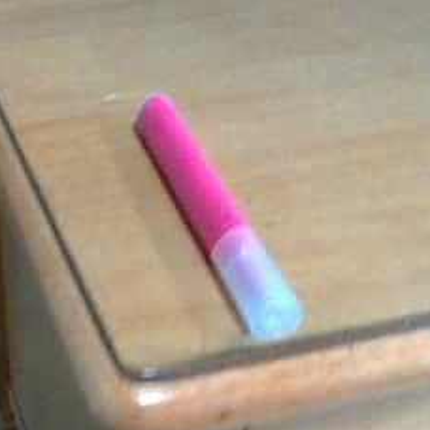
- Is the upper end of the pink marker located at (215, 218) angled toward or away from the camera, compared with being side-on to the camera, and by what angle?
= 51 deg away from the camera
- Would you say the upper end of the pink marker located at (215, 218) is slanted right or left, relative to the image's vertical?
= Left
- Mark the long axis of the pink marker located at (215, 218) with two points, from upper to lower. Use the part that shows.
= (144, 101) and (285, 335)
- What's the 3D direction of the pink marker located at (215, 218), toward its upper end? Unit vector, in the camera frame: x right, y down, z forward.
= [-0.34, -0.56, 0.76]
